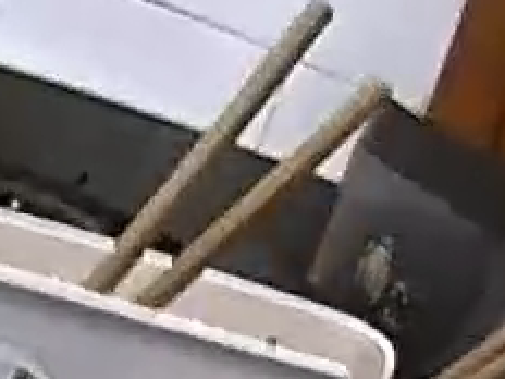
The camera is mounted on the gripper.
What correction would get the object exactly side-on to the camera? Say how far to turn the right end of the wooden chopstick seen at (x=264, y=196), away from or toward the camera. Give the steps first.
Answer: Ends: right (x=386, y=86); left (x=139, y=306)
Axis, left to right (right, down, forward): [0.75, -0.66, 0.04]
Result: turn it 3° toward the camera
